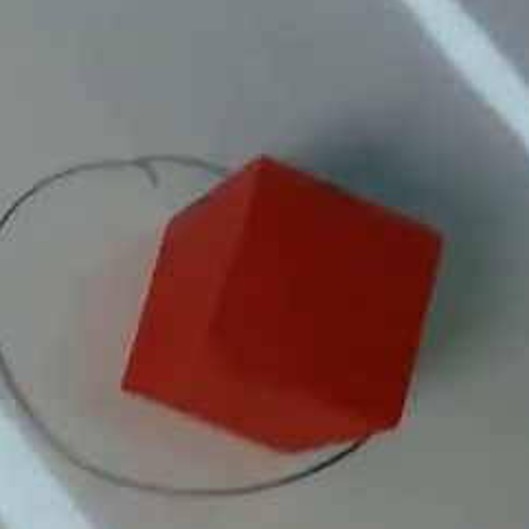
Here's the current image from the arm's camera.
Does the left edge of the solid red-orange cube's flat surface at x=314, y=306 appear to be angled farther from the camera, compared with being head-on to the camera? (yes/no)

no

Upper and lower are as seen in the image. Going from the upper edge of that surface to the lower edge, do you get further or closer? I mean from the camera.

closer

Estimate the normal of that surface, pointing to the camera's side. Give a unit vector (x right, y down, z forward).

(0.39, -0.25, -0.89)

